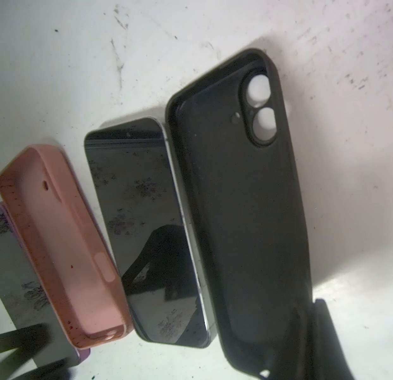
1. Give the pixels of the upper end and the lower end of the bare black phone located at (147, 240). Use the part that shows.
(118, 118) and (176, 365)
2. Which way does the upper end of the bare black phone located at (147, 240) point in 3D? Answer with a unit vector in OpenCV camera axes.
[-0.18, -0.98, -0.08]
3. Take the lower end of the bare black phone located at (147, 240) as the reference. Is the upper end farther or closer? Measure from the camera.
Closer.
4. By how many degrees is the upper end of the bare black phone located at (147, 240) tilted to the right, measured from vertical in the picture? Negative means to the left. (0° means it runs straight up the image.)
-13
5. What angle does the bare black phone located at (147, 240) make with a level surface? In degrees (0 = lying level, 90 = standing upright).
1 degree.
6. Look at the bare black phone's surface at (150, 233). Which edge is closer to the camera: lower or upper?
Upper.
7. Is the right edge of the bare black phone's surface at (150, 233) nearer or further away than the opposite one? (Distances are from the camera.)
Nearer.
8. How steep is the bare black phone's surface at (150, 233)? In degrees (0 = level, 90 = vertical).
1 degree.
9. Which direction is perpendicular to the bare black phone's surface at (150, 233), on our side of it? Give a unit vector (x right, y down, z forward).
[-0.66, 0.18, -0.73]
